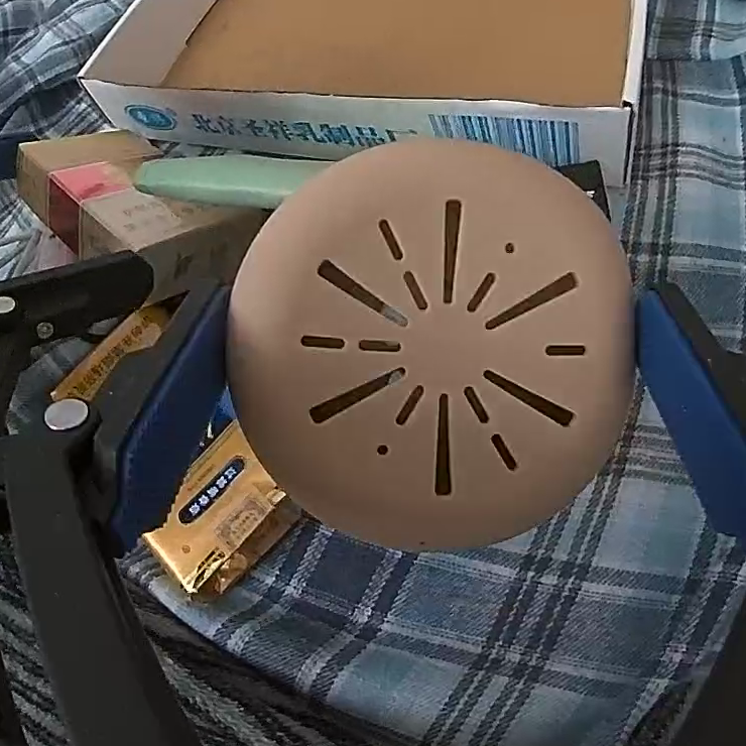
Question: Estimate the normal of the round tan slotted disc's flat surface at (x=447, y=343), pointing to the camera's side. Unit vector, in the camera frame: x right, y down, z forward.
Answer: (-0.03, 0.06, -1.00)

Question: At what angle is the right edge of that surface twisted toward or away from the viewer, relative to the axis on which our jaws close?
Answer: away by 3 deg

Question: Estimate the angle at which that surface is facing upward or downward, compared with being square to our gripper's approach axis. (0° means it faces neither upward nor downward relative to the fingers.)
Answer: up by 34 deg

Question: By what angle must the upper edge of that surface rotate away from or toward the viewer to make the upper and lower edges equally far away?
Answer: turn it away from the viewer by 1 deg

